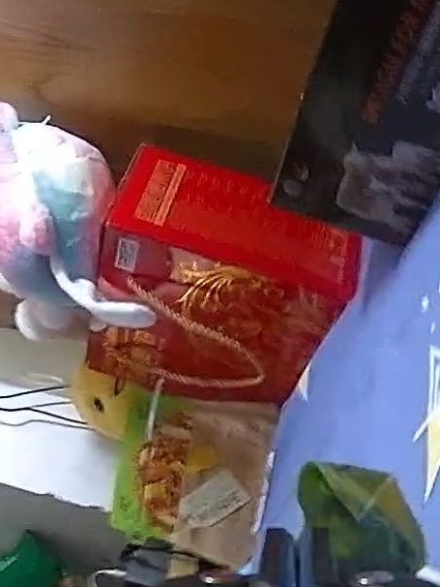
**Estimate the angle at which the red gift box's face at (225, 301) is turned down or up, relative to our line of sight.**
Down by 48 deg

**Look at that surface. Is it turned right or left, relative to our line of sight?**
Left

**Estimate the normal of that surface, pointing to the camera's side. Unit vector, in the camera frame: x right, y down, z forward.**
(-0.22, 0.71, -0.67)

